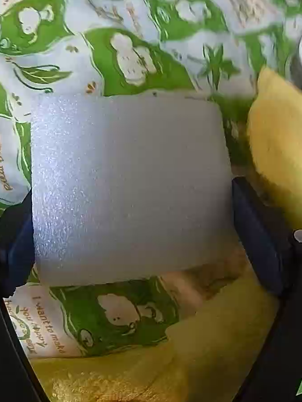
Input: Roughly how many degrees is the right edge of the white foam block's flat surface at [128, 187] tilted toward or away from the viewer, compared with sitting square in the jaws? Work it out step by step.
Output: Normal (right, down, forward): x=0.28, y=-0.01, z=-0.96
Line between the fingertips: x=1.00, y=0.00, z=0.05
Result: 14° away
